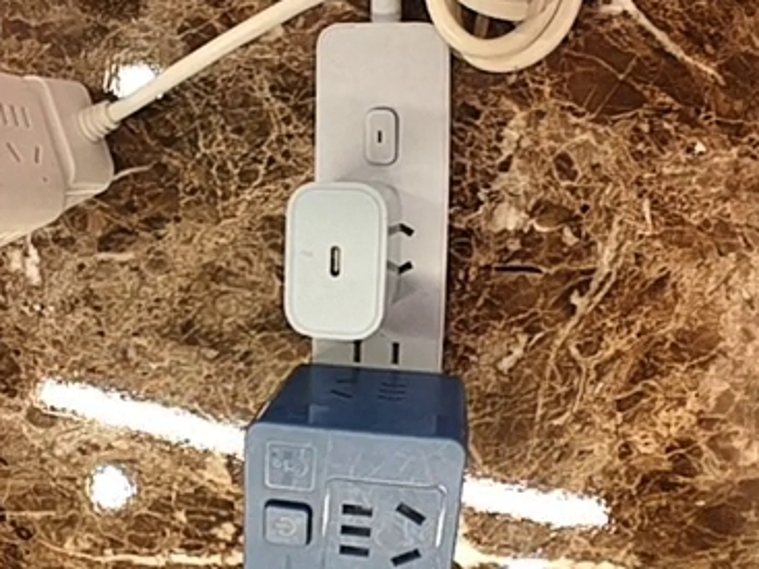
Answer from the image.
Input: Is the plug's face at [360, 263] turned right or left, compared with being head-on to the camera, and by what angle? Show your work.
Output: Normal (right, down, forward): [-0.14, 0.13, -0.98]
Result: Left by 9°.
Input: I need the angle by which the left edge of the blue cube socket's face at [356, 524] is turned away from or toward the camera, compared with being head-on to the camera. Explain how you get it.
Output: Normal (right, down, forward): [-0.08, 0.14, -0.99]
Result: Away from the camera by 8°.
